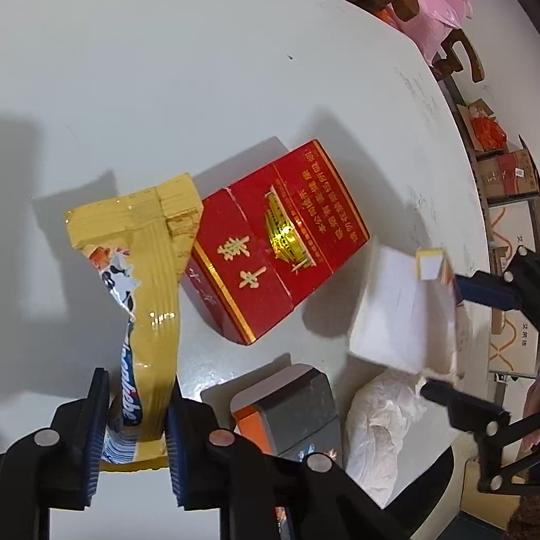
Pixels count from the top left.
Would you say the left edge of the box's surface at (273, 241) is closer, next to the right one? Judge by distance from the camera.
Yes
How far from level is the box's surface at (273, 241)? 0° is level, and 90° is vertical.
1 deg
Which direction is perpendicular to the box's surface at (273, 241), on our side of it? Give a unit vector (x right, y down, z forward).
x=0.52, y=-0.09, z=-0.85
